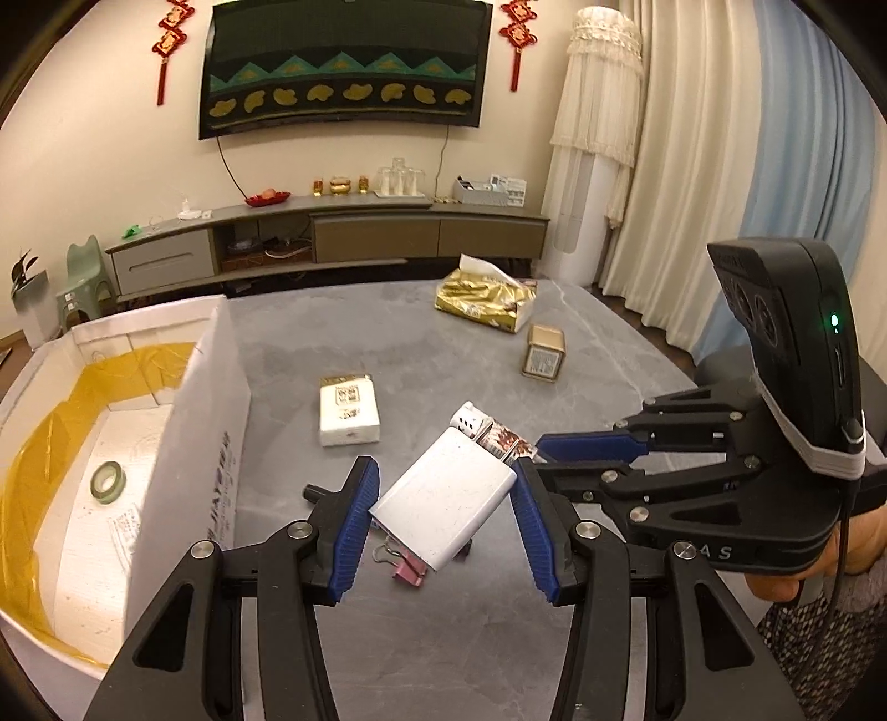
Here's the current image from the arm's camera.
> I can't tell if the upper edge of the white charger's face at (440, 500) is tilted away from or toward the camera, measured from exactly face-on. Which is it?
away
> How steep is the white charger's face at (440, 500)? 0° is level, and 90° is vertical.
17 degrees
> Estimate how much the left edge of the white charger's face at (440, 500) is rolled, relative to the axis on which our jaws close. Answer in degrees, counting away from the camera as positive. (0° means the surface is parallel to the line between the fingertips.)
0
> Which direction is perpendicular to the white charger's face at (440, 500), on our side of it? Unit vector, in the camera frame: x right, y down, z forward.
(0.02, -0.62, -0.78)
